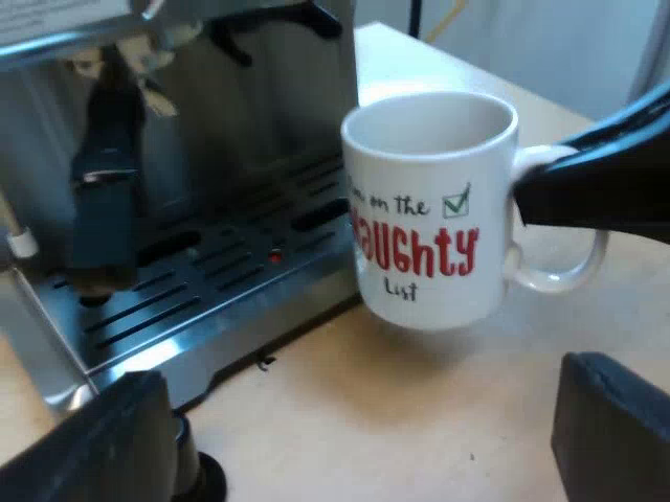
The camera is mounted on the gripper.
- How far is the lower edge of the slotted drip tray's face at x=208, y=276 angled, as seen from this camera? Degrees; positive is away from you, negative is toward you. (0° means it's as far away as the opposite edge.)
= -48
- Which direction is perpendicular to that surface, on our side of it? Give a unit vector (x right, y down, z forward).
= x=0.04, y=-0.76, z=-0.65
